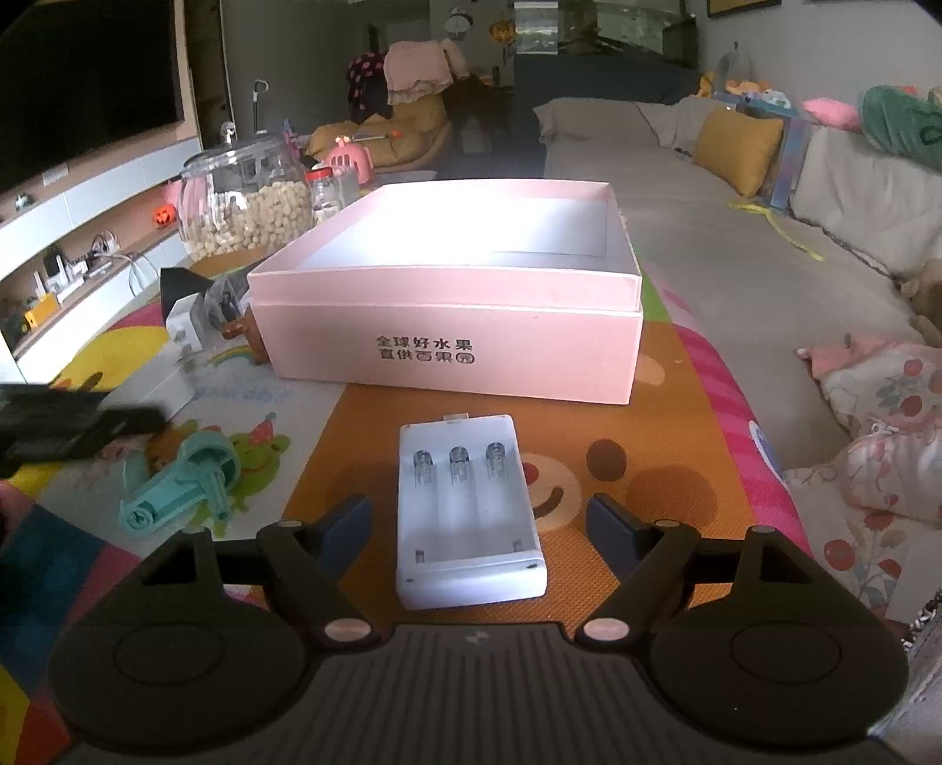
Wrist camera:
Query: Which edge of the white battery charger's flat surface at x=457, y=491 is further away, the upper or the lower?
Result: Upper
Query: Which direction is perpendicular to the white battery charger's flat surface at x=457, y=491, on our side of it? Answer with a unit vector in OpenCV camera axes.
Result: [-0.08, -0.82, -0.56]
